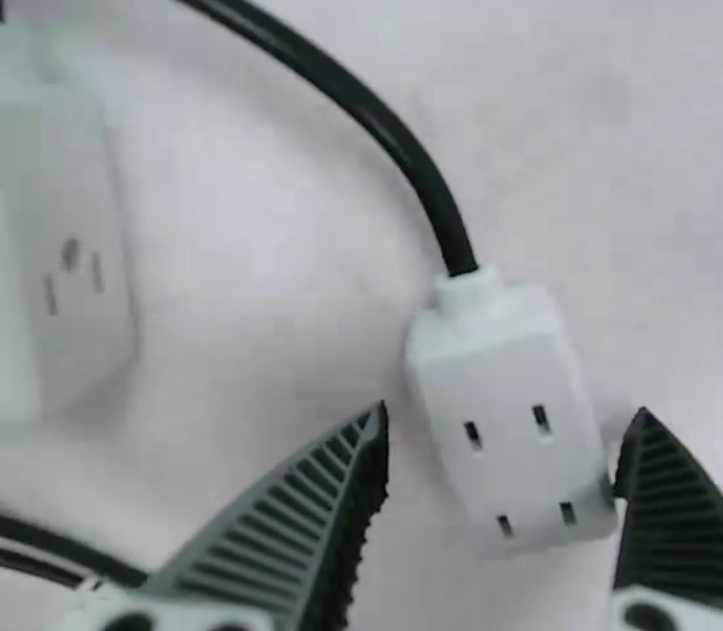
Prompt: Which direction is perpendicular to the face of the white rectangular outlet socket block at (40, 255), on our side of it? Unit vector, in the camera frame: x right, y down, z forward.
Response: x=0.99, y=0.04, z=-0.15

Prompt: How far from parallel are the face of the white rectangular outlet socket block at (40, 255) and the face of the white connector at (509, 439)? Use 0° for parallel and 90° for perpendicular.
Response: 89 degrees

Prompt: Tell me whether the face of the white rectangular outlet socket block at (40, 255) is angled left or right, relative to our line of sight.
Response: Right

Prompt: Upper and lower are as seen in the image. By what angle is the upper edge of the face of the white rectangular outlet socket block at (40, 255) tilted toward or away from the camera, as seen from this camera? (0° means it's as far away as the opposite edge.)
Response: 1 degree toward the camera

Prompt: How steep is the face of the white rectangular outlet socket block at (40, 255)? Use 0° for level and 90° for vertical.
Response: 88 degrees

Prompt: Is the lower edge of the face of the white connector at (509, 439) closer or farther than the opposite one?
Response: Farther

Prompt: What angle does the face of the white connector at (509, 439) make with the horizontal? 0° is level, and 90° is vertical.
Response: 4 degrees

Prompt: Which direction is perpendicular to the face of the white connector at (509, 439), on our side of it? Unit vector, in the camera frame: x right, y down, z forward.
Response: x=-0.16, y=0.35, z=-0.92

